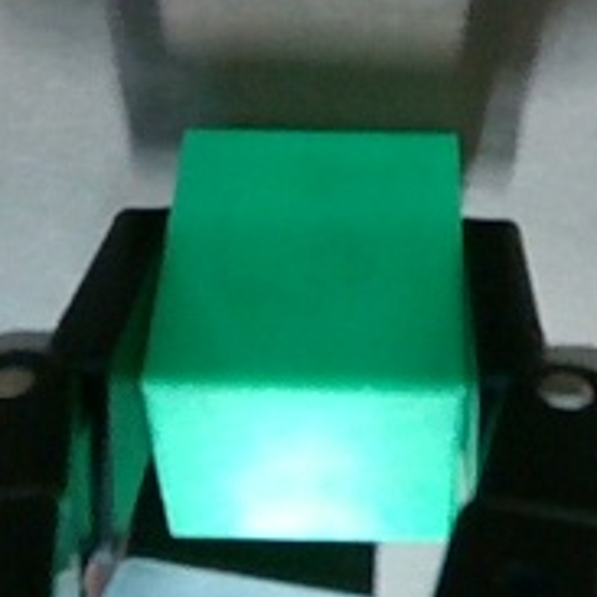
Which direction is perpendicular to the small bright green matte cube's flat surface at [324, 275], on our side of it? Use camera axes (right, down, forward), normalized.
(-0.01, -0.56, -0.83)

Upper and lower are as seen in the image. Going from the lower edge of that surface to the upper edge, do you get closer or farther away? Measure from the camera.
farther away

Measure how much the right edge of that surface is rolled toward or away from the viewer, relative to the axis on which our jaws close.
away from the viewer by 3 degrees

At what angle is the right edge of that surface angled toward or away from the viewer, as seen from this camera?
0 degrees

